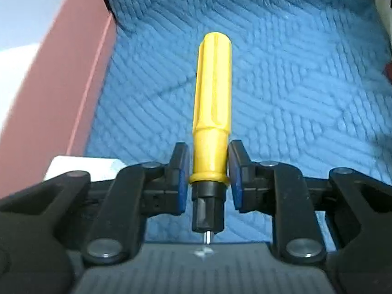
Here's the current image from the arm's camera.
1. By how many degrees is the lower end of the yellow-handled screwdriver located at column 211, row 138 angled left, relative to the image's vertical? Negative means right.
3
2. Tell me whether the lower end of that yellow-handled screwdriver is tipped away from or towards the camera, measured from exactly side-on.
towards
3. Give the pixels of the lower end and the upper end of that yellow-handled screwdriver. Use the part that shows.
column 206, row 243 and column 216, row 32
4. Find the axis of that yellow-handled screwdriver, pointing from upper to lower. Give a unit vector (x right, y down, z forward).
[-0.07, 0.88, -0.47]
